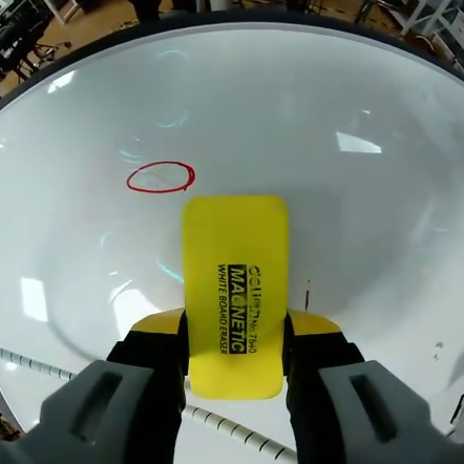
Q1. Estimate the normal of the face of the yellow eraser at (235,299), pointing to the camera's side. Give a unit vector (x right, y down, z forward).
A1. x=-0.04, y=-0.03, z=-1.00

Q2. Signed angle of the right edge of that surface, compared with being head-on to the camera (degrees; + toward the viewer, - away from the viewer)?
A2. 1

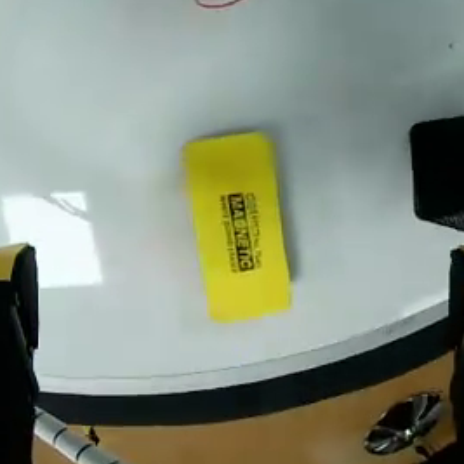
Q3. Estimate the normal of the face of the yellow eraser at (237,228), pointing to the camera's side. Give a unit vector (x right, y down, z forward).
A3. x=0.07, y=0.22, z=-0.97

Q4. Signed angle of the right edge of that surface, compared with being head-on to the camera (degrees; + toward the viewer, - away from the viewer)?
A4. -5

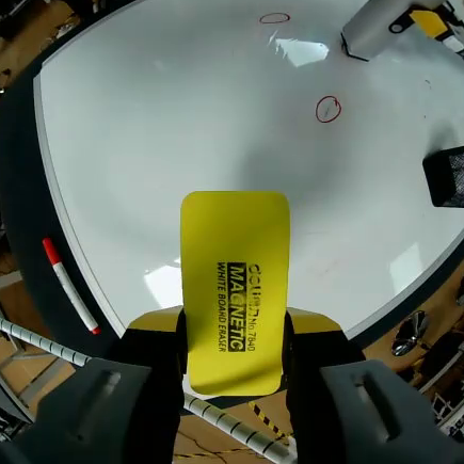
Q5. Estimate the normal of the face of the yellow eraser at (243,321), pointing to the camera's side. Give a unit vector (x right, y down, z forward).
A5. x=0.08, y=0.05, z=-1.00

